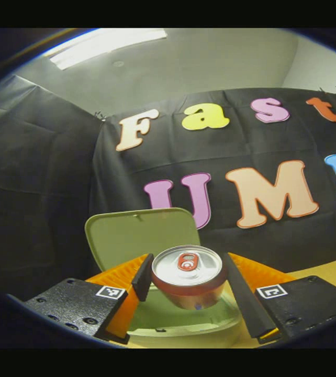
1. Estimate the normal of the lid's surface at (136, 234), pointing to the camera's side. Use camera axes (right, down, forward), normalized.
(0.04, -0.07, -1.00)
